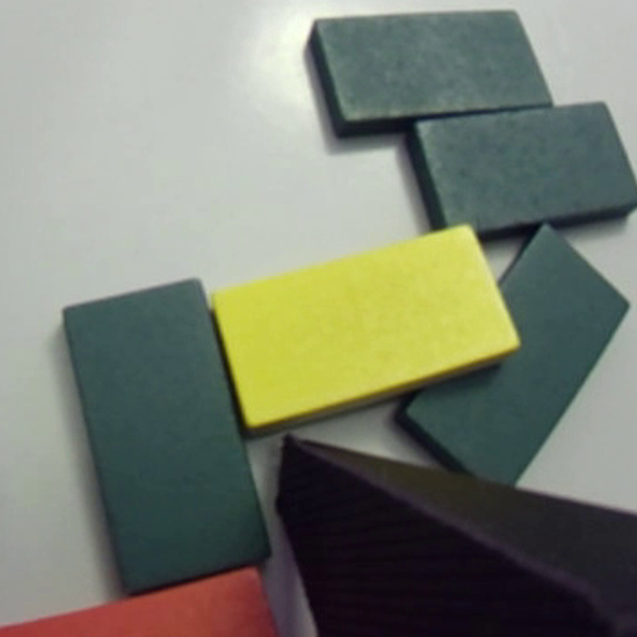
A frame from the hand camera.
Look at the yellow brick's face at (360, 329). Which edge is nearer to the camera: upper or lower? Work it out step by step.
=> Normal (right, down, forward): (0.12, -0.27, -0.96)
Result: lower
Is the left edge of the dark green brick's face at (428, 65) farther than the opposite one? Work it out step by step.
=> Normal (right, down, forward): (0.23, -0.26, -0.94)
Result: no
